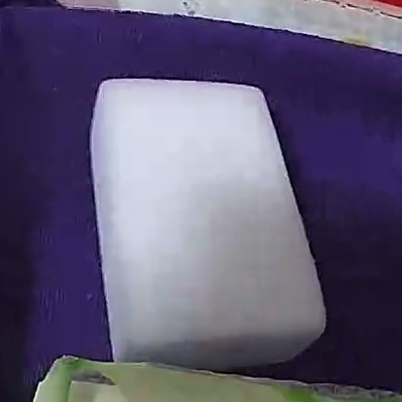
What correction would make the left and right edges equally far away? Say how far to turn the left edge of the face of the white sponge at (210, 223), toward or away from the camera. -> Turn it 17° away from the camera.
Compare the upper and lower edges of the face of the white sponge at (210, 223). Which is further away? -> The upper edge.
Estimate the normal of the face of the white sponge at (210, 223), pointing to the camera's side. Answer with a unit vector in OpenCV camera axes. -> [0.23, -0.54, -0.81]
